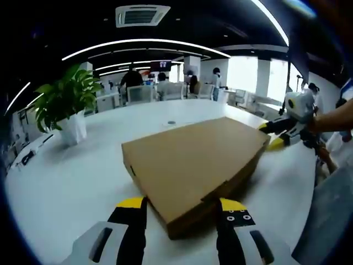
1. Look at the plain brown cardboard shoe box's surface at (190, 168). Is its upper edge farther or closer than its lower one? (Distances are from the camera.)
Farther.
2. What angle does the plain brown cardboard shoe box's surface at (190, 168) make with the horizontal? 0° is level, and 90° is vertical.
2°.
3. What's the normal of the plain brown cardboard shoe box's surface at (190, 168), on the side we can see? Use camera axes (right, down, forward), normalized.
[0.00, -0.89, -0.46]
